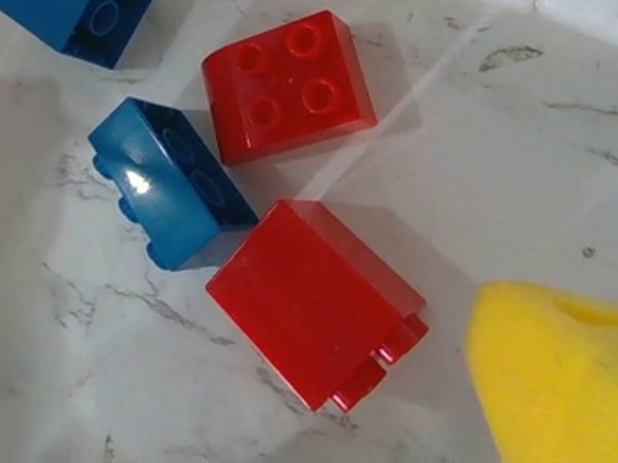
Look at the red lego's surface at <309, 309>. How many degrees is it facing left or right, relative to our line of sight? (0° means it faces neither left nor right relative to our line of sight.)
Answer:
17 deg left.
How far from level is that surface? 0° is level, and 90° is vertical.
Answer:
2 deg.
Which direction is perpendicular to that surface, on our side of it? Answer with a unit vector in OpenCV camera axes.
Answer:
(-0.29, 0.01, -0.96)
